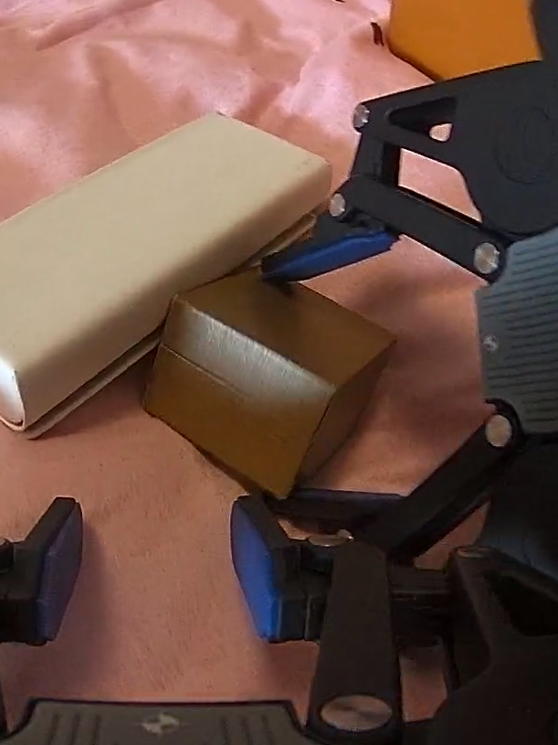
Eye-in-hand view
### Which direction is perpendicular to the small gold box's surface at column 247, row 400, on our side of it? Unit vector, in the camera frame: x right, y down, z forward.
x=-0.51, y=0.22, z=-0.83

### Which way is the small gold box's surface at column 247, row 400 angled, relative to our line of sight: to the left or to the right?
left

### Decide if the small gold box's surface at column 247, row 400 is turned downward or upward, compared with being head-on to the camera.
down

